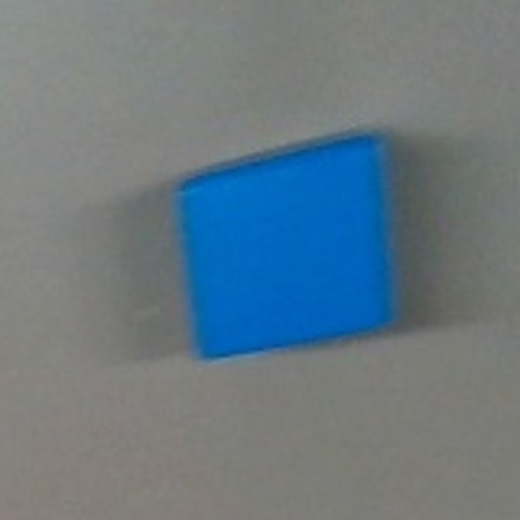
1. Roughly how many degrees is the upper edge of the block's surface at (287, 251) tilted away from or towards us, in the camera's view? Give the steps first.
Normal (right, down, forward): (-0.05, 0.13, -0.99)
Result: 7 degrees towards.
